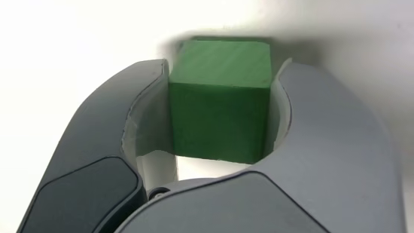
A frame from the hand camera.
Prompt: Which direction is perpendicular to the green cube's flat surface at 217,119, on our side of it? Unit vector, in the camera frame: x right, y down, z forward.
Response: [-0.10, 0.52, -0.85]

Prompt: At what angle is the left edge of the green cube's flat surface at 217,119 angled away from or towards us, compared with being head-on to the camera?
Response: 5 deg away

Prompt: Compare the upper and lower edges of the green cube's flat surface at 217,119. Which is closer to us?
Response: upper

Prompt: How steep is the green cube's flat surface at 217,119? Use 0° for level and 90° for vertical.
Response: 7 deg

